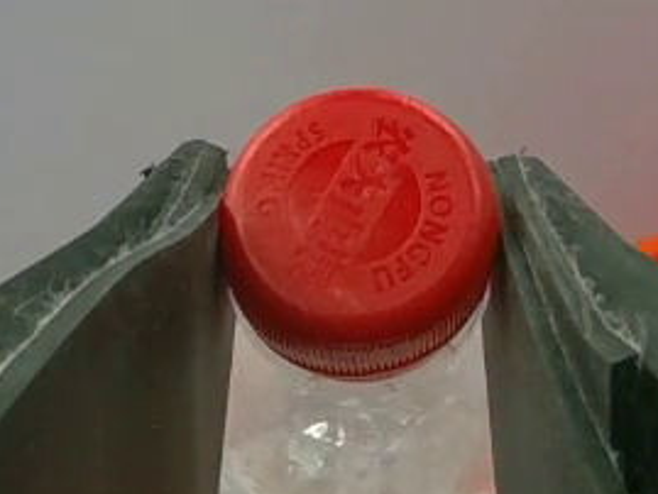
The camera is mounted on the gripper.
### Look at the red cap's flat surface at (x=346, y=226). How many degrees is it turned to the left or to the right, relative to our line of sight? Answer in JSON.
{"direction": "left", "degrees": 5}

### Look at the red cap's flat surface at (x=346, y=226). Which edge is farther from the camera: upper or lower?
upper

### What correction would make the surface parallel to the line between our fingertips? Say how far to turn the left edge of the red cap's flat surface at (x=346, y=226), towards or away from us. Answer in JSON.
{"turn": "towards", "degrees": 3}

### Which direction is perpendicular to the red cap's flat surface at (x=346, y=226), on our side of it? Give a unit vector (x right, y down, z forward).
x=-0.10, y=-0.21, z=-0.97

